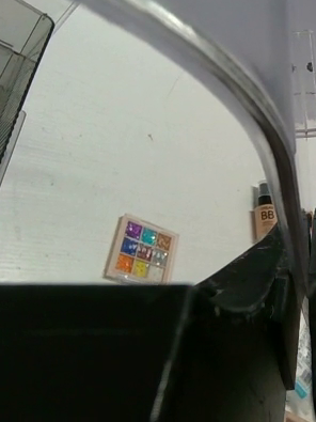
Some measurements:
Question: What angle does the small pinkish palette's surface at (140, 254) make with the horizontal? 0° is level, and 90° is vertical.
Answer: 1 degree.

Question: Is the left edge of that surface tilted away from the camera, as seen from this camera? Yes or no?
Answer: No.

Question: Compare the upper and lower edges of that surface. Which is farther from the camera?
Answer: The upper edge.

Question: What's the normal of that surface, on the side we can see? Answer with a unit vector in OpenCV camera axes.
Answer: [0.54, -0.31, -0.78]

